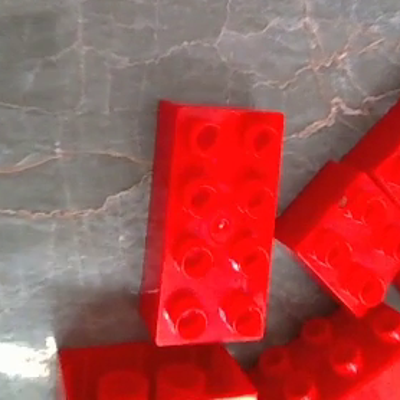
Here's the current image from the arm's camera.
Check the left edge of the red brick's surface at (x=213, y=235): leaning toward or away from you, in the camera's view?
Toward
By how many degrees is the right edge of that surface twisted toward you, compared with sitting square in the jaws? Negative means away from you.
-18
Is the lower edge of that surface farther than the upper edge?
Yes
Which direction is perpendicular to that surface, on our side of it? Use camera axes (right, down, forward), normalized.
(0.30, 0.24, -0.92)
